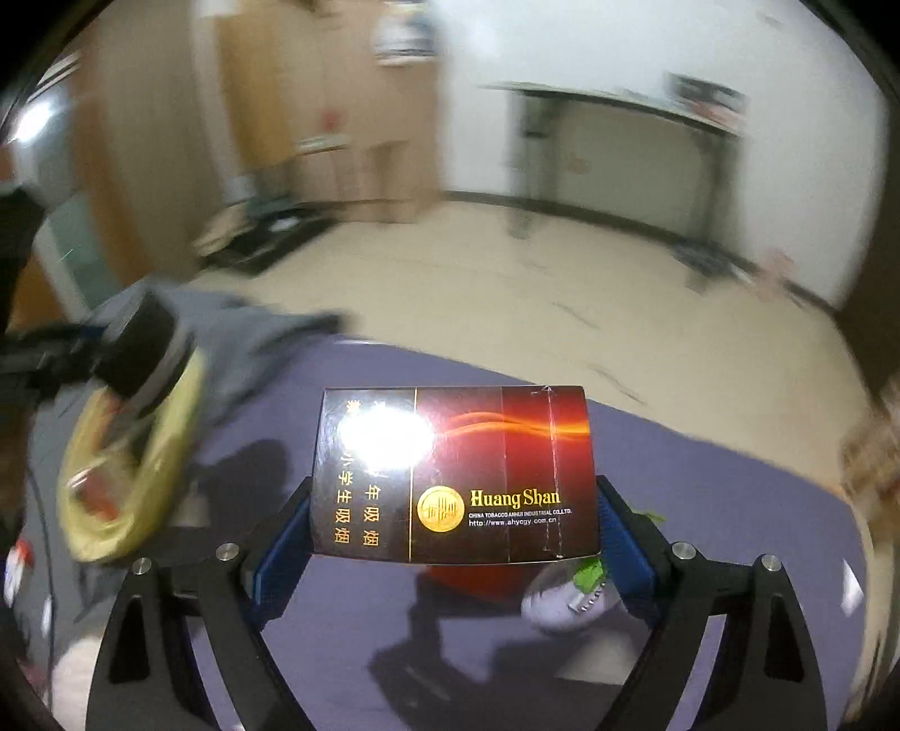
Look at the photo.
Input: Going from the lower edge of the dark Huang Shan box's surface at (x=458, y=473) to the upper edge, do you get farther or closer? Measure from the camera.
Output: Farther
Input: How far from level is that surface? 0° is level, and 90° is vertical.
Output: 14°
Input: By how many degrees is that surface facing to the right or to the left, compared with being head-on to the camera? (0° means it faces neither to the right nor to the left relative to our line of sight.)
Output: 2° to the left
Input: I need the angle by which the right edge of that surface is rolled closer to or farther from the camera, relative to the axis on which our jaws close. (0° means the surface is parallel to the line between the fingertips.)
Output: 2° closer to the camera
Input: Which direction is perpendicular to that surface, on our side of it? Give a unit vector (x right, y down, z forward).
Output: (-0.05, -0.48, -0.88)
